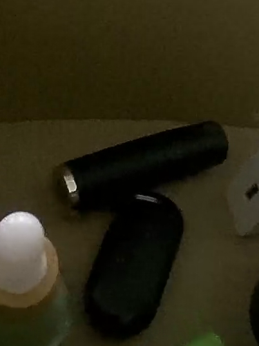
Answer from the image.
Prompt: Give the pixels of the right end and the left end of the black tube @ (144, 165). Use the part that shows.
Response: (227, 139) and (62, 196)

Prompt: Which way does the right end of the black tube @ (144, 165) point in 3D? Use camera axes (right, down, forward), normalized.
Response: x=0.89, y=-0.29, z=0.36

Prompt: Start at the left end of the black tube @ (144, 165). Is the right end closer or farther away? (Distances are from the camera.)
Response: Farther away

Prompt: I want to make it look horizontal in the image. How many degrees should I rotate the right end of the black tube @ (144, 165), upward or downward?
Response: Turn it 19° down

